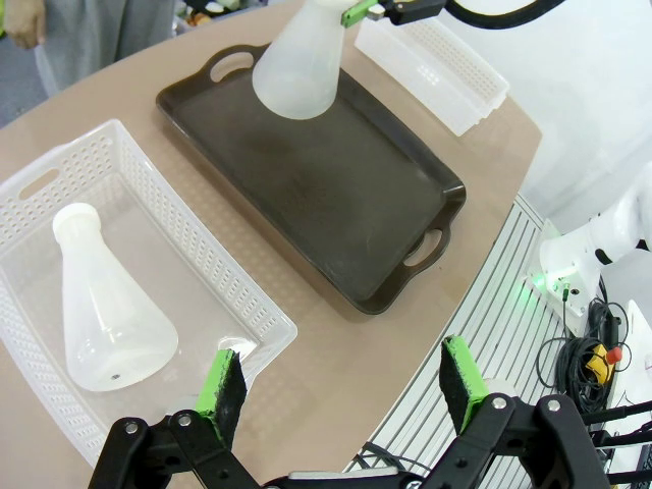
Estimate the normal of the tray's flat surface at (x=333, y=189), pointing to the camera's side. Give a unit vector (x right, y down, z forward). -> [0.35, -0.38, -0.86]
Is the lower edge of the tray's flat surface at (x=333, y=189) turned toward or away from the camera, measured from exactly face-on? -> Toward.
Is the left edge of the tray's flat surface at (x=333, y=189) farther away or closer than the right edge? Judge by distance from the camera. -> Closer.
